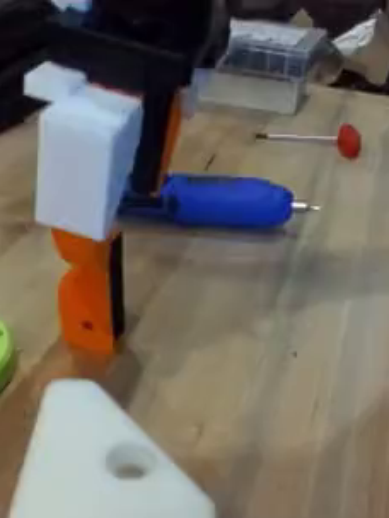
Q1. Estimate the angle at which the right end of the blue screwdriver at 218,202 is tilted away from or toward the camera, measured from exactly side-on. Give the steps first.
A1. Ends: right 318,203; left 120,202
Axis, left to right (right, down, forward): (1.00, 0.01, -0.07)
Result: toward by 2°

